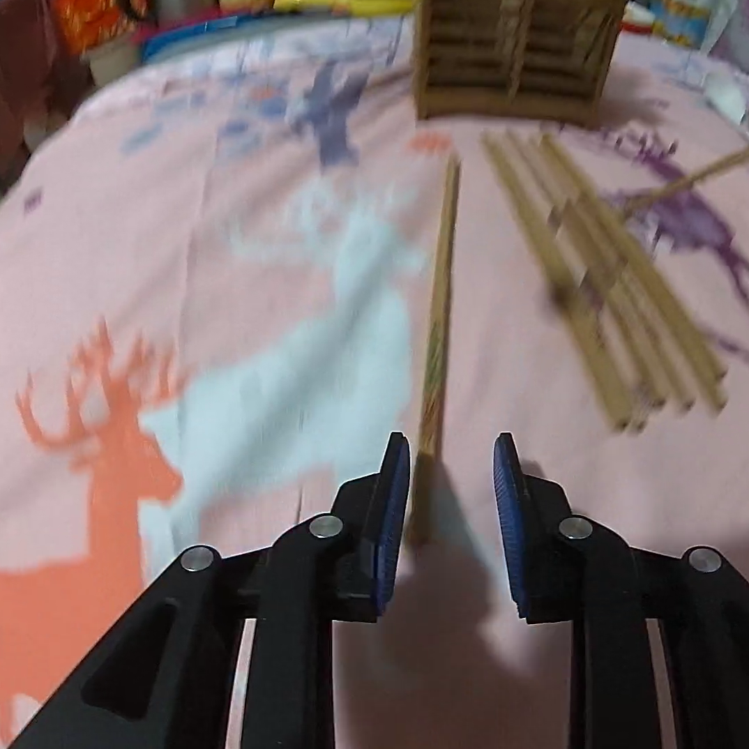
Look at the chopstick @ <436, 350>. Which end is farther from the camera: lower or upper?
Upper.
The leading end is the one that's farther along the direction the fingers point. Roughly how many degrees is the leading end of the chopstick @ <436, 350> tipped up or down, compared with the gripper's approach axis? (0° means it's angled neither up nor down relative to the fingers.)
Up by 39 degrees.
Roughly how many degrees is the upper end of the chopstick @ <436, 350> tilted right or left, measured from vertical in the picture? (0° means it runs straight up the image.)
Right by 5 degrees.
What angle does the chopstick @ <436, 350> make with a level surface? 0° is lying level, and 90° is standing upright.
0 degrees.
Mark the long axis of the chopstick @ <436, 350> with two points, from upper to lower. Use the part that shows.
<454, 153> and <421, 547>
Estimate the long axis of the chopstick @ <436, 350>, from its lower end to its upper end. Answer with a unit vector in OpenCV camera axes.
(0.15, -0.86, 0.49)
